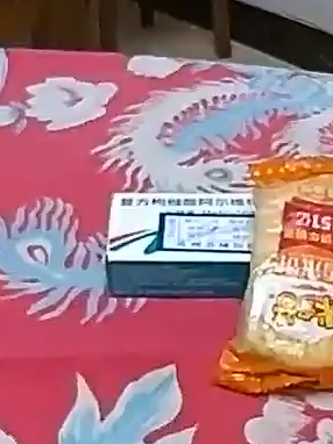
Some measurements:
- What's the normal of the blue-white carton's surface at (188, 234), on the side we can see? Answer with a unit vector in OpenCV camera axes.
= x=0.00, y=-0.82, z=-0.57
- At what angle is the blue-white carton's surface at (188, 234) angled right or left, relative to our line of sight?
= 2 deg right
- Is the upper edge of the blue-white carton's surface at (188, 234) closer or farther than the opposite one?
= Farther
